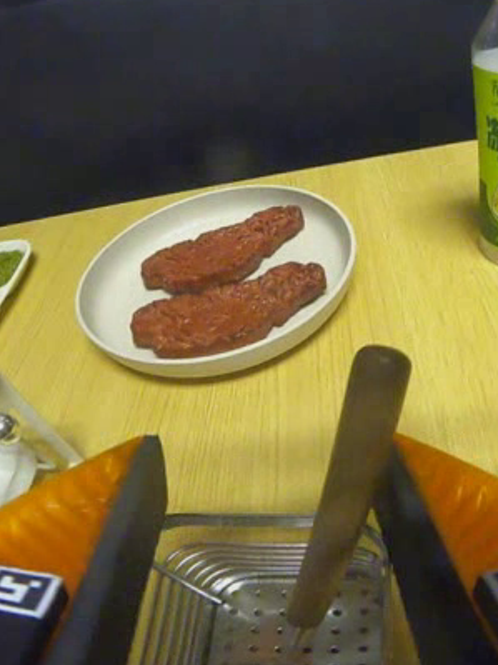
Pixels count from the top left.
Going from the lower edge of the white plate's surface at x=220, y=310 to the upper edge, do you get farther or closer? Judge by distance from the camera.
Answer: Farther
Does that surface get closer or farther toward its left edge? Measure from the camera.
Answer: Farther
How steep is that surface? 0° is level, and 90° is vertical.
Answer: 2 degrees
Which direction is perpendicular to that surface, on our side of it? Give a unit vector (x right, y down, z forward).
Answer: [-0.27, -0.68, -0.68]
